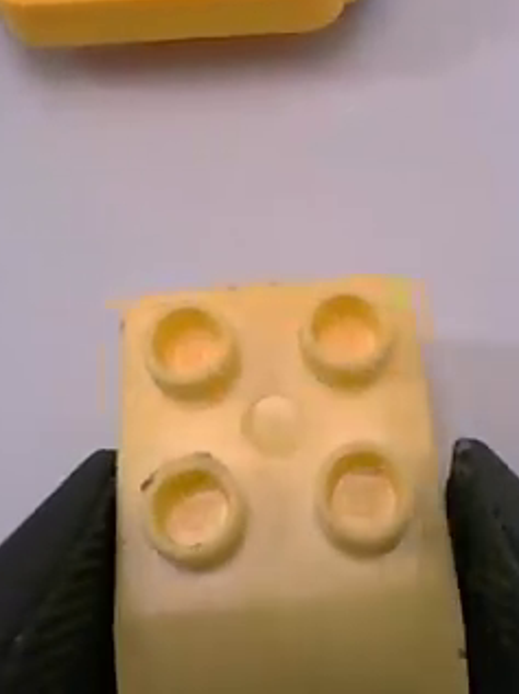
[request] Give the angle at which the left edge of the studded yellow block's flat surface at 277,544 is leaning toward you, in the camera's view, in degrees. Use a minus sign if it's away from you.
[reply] 2
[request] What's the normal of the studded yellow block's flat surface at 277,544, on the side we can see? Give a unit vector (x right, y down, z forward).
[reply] x=0.01, y=-0.33, z=-0.95
